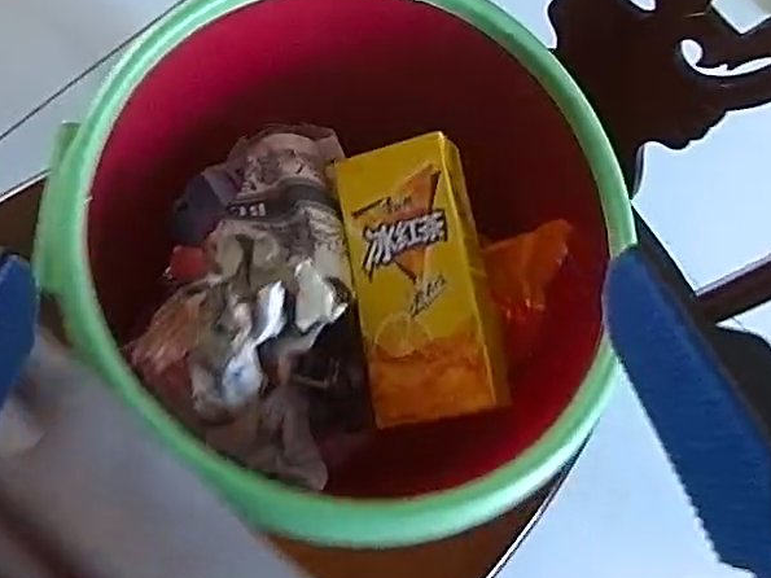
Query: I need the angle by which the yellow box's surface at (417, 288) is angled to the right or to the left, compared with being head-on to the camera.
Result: 19° left.
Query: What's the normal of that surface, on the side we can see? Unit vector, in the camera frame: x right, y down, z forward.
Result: (-0.35, -0.09, -0.93)
